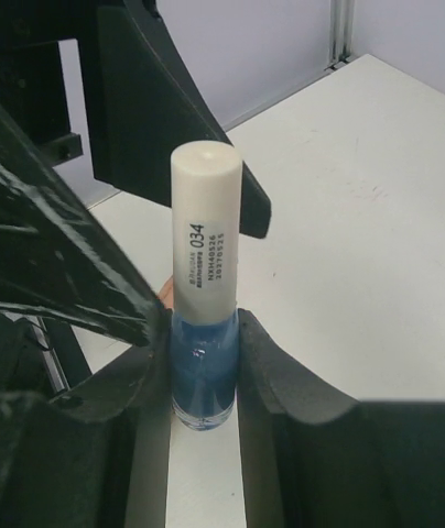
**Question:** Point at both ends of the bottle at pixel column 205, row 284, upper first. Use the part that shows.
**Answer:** column 206, row 141 and column 204, row 429

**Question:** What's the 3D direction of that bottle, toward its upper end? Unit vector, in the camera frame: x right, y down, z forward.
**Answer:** x=0.03, y=-0.84, z=-0.54

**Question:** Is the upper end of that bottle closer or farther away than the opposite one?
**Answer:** closer

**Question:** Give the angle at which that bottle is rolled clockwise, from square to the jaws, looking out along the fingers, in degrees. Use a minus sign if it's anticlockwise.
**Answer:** 1

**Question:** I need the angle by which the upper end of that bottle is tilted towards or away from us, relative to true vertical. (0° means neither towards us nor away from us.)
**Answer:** 18 degrees away from us

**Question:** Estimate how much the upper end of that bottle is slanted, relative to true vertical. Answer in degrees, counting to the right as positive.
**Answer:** 20

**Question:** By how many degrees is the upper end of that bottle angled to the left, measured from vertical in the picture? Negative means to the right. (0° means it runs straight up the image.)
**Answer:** 0

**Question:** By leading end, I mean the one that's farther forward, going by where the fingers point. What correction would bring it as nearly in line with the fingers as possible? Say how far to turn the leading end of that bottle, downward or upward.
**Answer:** turn it 73 degrees downward

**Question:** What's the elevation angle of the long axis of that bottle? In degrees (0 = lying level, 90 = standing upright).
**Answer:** 64 degrees

